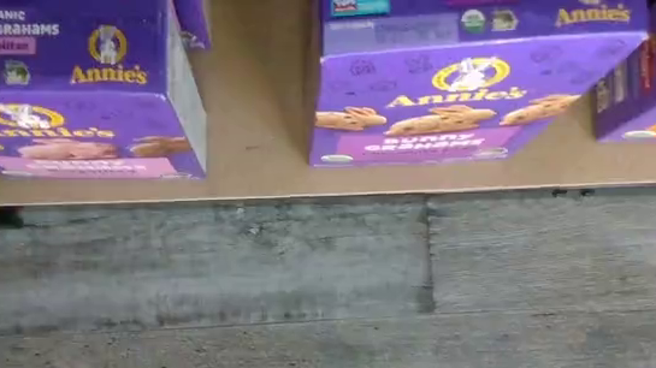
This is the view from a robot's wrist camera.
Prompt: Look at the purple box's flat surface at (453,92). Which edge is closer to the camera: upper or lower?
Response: the upper edge

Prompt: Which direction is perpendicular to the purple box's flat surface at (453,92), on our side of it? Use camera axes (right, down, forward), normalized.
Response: (0.07, 0.97, -0.23)

